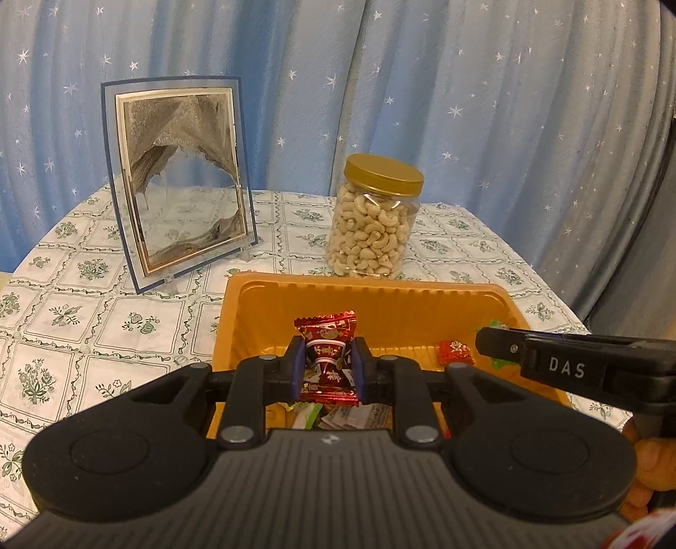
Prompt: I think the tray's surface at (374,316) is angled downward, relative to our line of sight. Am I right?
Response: Yes.

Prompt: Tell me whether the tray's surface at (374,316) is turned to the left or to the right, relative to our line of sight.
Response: To the right.

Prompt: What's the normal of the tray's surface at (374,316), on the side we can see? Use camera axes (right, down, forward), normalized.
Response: x=0.15, y=0.44, z=-0.89

